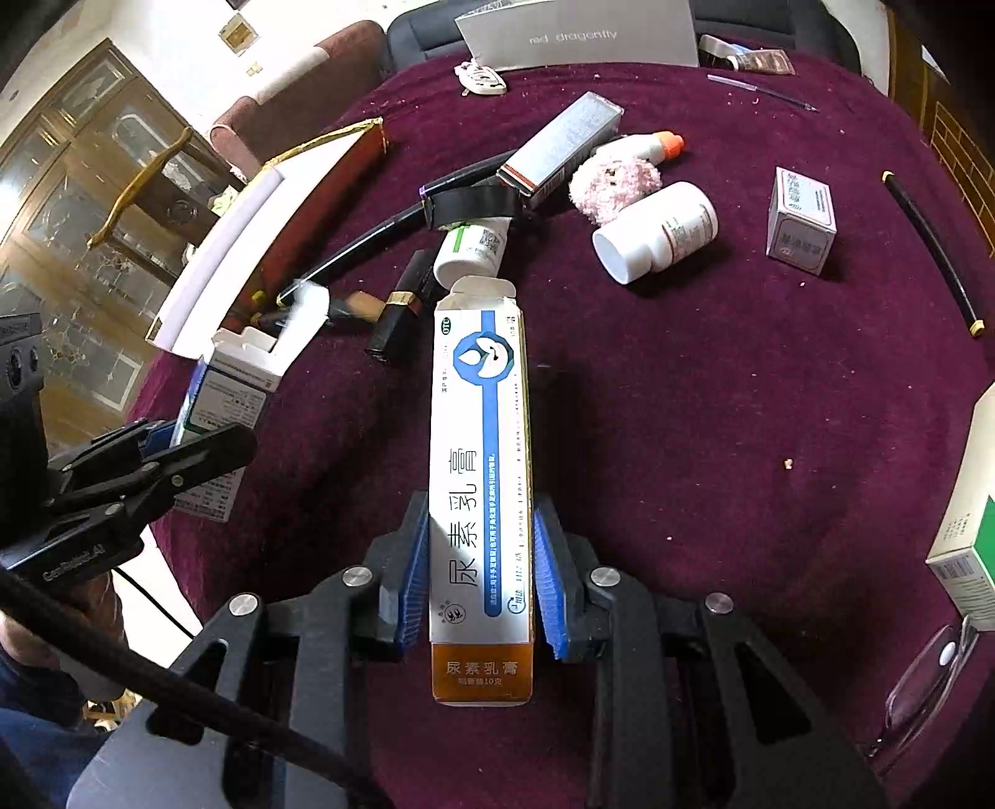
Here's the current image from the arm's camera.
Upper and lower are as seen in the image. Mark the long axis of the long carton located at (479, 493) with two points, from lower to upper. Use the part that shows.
(479, 707) and (478, 276)

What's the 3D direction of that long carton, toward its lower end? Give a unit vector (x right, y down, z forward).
(0.02, 0.93, -0.36)

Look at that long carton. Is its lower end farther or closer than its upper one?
closer

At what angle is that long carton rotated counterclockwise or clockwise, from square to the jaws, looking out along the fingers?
0 deg

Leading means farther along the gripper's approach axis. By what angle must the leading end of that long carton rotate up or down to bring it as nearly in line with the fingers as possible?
turn it down by 55 deg

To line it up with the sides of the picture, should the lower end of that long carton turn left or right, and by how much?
0 deg

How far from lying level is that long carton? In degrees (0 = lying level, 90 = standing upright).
3 deg

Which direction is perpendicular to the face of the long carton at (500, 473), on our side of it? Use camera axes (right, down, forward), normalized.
(0.03, -0.36, -0.93)

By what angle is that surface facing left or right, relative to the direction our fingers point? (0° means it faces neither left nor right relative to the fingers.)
left by 2 deg

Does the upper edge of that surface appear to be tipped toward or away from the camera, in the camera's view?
away from the camera

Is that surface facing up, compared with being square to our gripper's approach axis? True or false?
true

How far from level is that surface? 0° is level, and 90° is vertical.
20 deg

